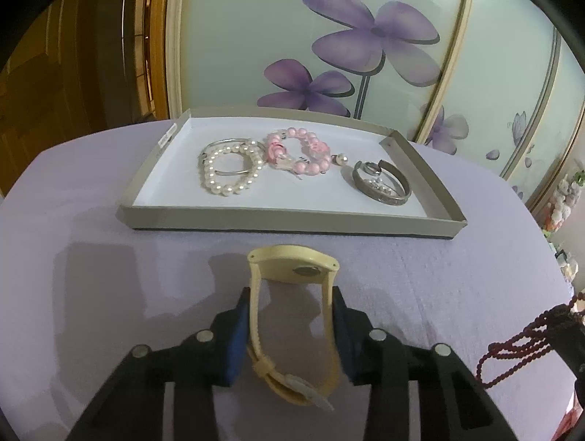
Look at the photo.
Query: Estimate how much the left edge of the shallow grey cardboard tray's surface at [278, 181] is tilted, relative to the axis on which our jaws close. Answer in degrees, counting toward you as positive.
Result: 8
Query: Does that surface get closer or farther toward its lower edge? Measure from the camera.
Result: closer
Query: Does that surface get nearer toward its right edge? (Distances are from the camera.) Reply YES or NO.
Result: NO
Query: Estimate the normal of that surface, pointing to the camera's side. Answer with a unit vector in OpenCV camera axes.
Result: x=0.15, y=-0.65, z=-0.74
